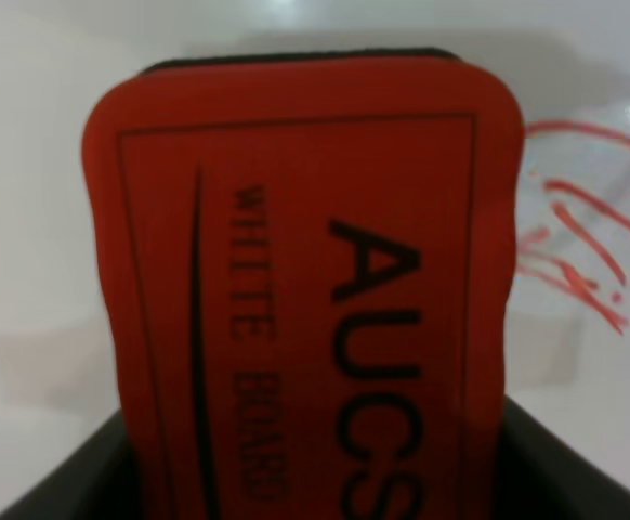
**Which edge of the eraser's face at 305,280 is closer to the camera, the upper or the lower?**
Upper

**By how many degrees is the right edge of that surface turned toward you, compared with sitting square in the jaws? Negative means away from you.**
2

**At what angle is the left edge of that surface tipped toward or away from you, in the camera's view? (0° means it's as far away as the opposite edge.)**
0°

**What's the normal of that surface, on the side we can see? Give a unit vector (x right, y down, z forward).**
x=0.01, y=0.27, z=-0.96

